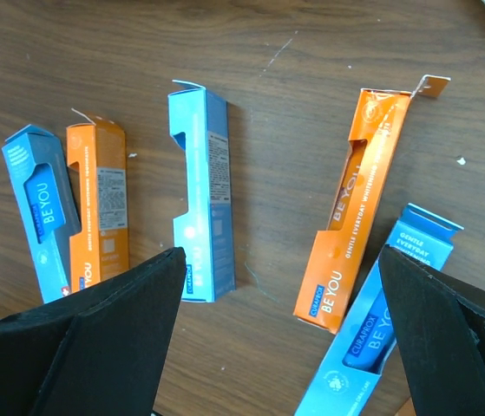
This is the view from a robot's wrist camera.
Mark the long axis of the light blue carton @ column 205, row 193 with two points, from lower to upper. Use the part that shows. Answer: column 209, row 302 and column 201, row 80
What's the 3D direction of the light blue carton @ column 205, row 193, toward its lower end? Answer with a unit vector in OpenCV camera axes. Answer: [0.03, 1.00, 0.00]
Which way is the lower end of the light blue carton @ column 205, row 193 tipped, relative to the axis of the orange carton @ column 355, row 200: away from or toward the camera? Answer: toward
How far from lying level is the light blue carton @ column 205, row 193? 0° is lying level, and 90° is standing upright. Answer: 0°
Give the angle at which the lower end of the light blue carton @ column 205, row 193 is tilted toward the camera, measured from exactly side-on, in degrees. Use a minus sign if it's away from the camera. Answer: 3
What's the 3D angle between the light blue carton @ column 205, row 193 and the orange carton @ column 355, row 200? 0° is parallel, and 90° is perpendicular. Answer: 19°
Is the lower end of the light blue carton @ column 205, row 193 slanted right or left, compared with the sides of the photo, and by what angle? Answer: 2° right
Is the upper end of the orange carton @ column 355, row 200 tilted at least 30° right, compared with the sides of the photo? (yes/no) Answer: no
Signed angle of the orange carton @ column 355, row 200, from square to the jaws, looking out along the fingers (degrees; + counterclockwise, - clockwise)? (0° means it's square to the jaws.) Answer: -21
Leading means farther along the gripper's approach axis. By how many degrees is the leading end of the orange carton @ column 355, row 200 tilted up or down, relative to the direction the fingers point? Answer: 47° up
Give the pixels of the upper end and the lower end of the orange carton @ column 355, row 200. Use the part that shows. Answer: column 396, row 65 and column 317, row 326
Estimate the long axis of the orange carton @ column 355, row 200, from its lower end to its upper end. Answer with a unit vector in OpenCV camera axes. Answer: [0.25, -0.96, -0.14]
